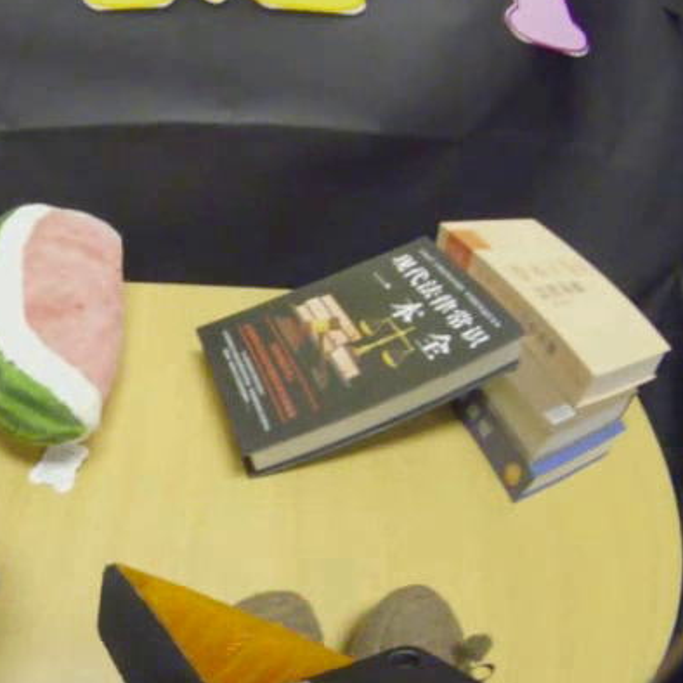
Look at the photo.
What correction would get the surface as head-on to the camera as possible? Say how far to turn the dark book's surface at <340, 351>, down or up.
Turn it down by 41 degrees

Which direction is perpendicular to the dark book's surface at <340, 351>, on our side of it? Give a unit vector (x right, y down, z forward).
[-0.12, -0.66, -0.74]

